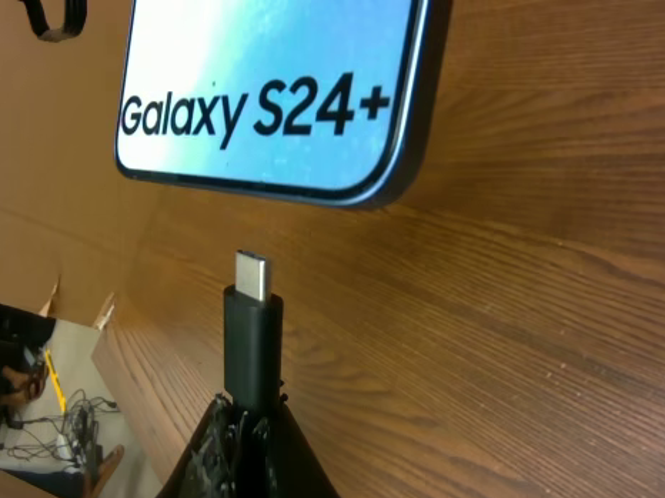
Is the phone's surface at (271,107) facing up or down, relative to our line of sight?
Up
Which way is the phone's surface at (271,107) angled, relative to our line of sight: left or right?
Left
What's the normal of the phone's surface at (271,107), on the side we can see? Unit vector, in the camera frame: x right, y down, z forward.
x=-0.55, y=-0.08, z=-0.83
